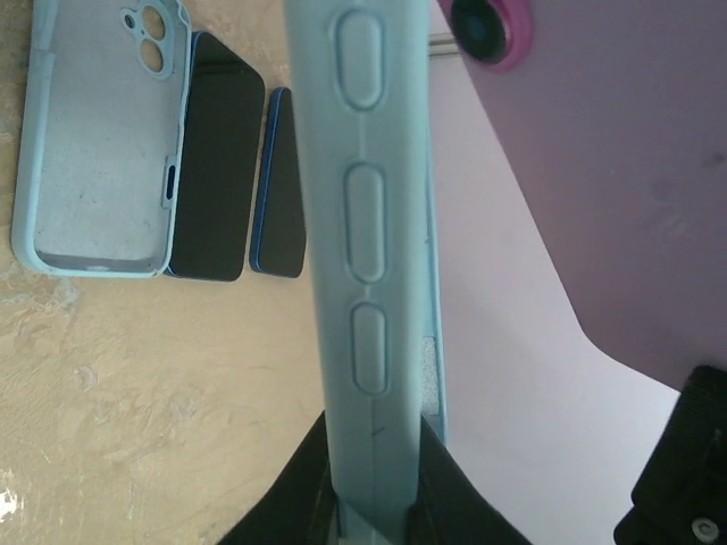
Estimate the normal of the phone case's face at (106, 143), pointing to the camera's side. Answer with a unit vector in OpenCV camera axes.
x=0.93, y=0.08, z=-0.36
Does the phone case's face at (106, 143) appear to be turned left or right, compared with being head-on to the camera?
Right.
